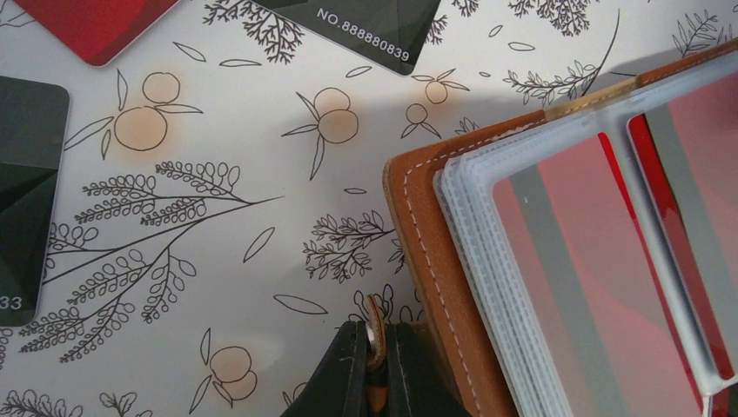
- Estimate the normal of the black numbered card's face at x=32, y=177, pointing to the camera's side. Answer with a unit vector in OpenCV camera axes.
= [0.23, -0.04, -0.97]
